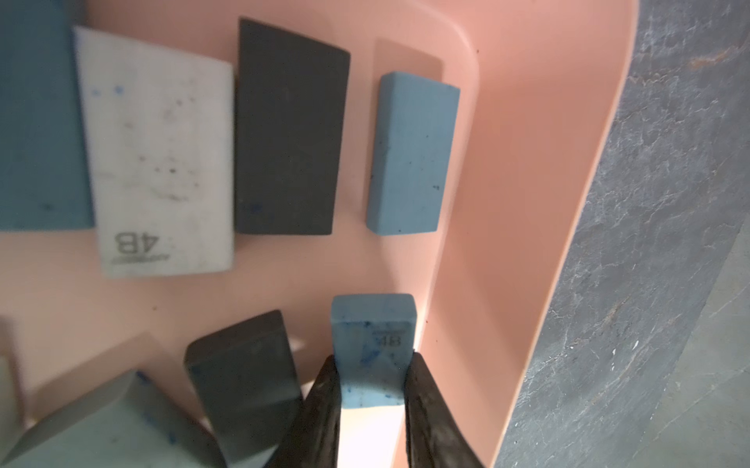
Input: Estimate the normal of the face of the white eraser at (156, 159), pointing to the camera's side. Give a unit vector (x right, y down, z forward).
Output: x=0.42, y=0.33, z=-0.84
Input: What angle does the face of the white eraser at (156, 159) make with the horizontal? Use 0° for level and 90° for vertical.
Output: 2 degrees
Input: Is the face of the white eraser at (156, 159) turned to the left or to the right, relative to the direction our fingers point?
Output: to the right
